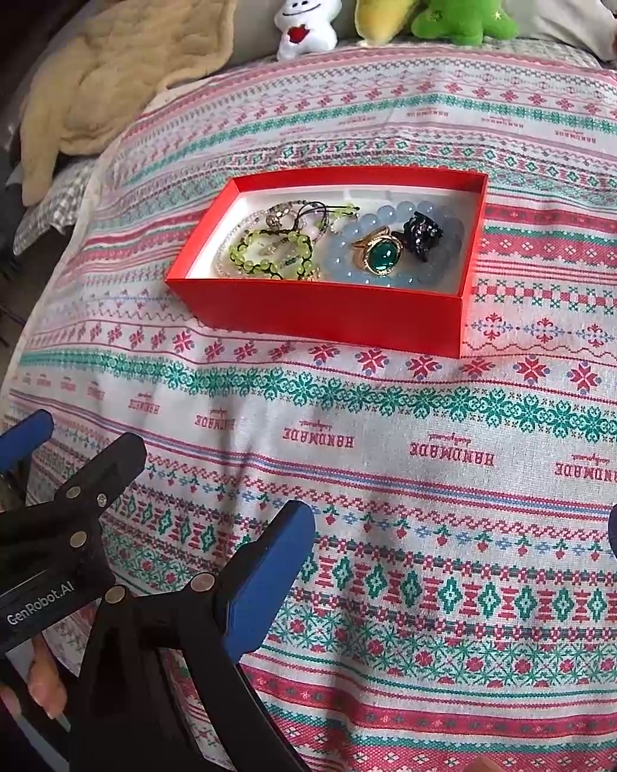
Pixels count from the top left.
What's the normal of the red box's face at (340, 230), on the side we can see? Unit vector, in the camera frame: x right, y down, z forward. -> (-0.39, -0.33, -0.86)
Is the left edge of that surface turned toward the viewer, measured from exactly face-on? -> no
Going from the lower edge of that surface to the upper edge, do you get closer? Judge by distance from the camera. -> no
